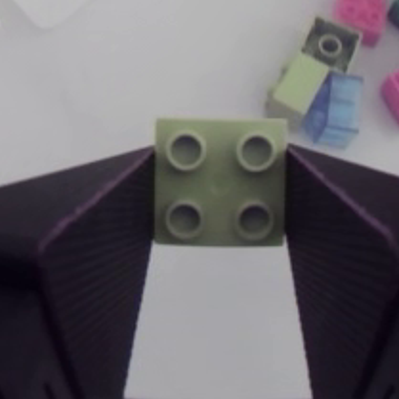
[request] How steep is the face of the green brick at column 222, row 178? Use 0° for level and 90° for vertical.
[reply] 13°
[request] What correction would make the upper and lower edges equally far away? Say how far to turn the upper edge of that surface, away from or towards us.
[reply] Turn it away from us by 2°
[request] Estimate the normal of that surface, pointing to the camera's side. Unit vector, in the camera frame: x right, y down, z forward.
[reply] x=-0.04, y=0.08, z=-1.00
